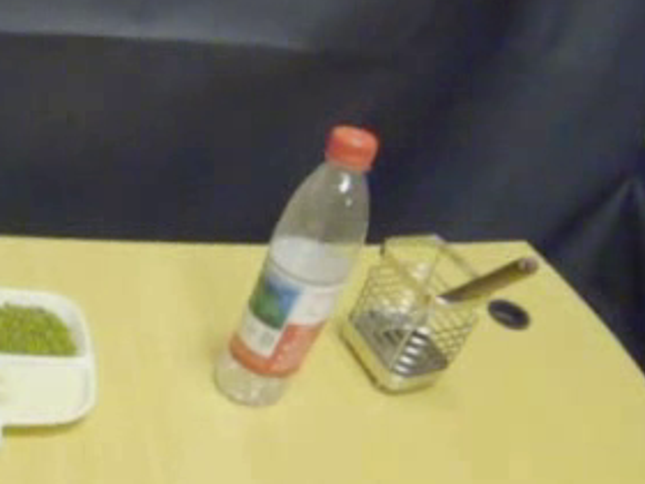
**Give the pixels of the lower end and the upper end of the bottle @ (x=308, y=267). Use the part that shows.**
(x=237, y=401) and (x=361, y=128)

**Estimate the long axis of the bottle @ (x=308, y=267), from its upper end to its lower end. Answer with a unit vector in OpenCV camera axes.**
x=-0.35, y=0.87, z=0.34

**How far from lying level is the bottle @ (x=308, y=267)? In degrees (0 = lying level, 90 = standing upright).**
84 degrees

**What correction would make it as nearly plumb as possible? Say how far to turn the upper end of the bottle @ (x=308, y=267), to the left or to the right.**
turn it left by 1 degree

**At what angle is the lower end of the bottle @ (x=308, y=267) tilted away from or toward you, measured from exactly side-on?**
away by 23 degrees

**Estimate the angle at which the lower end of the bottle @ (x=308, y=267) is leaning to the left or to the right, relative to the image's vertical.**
left by 24 degrees

